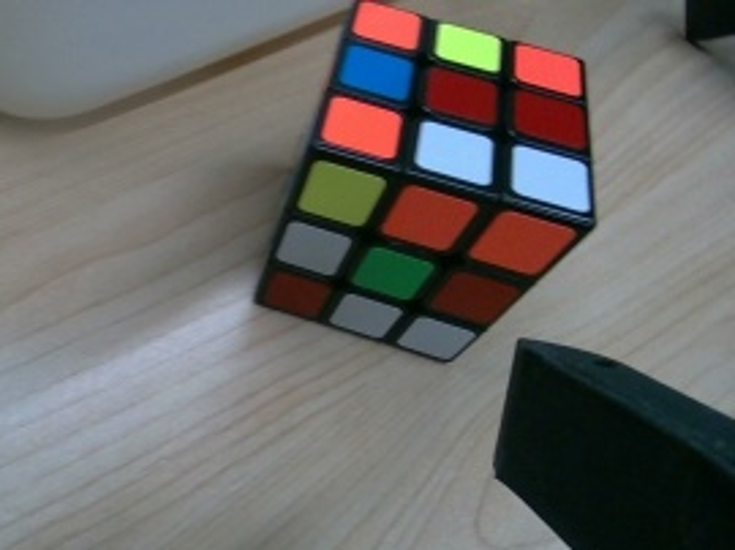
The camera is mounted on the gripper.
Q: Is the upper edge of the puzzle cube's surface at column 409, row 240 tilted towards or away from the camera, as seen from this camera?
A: towards
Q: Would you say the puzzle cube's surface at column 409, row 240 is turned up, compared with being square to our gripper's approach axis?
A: no
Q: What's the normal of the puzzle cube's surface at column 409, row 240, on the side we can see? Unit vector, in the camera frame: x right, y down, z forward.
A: (-0.08, 0.76, -0.64)
